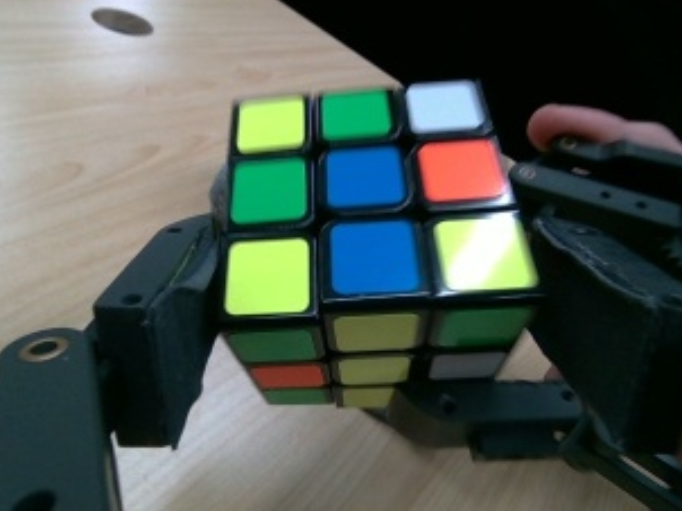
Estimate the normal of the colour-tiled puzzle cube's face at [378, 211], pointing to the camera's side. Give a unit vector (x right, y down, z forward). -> x=-0.07, y=-0.47, z=-0.88
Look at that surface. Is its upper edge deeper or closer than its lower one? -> deeper
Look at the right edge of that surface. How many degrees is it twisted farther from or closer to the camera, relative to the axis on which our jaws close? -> closer by 6 deg
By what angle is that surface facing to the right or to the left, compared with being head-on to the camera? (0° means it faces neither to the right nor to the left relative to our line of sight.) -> left by 1 deg
